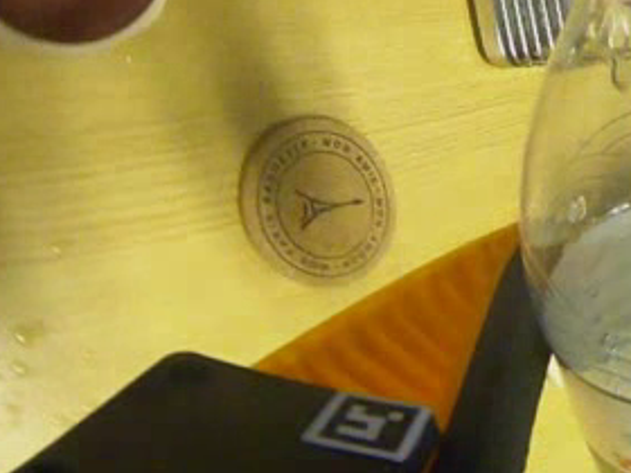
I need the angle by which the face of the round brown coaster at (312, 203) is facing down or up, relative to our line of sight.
4° down.

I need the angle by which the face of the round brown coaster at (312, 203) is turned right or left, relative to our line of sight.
35° right.

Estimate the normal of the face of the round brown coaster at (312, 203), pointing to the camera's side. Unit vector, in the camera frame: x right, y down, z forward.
(0.57, 0.09, -0.82)

